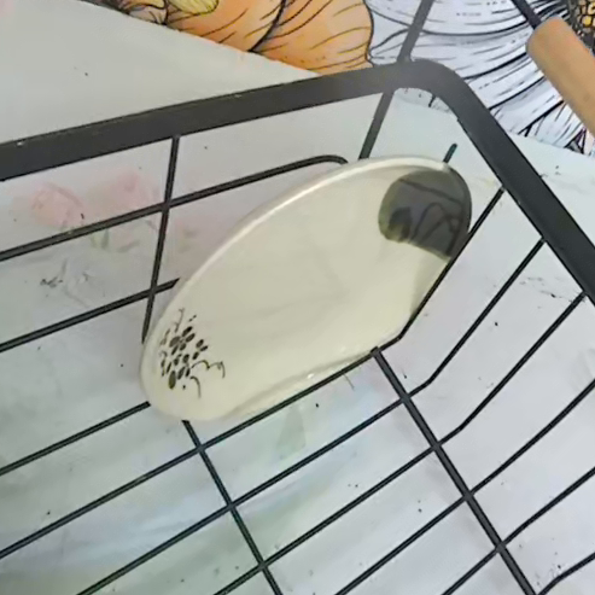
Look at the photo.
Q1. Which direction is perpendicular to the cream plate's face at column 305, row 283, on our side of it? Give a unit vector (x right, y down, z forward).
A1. (0.44, 0.76, -0.48)

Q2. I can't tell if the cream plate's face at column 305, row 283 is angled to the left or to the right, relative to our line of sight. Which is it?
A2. Right.

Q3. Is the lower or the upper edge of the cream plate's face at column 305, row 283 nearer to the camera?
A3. Upper.

